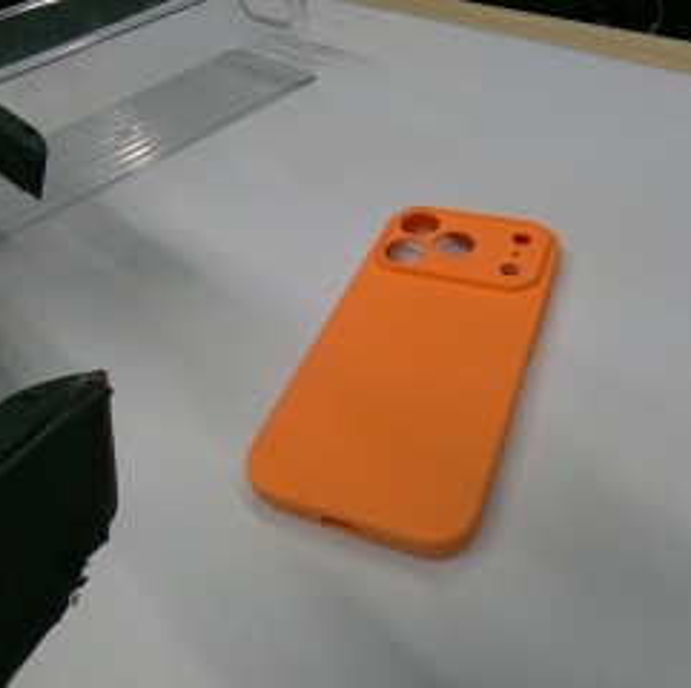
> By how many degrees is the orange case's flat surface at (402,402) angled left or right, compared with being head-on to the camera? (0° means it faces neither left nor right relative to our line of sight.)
6° left
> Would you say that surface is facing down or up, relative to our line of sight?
up
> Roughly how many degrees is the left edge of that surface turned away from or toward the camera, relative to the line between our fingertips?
8° away from the camera
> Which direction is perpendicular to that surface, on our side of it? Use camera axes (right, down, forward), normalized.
[-0.15, -0.68, -0.72]
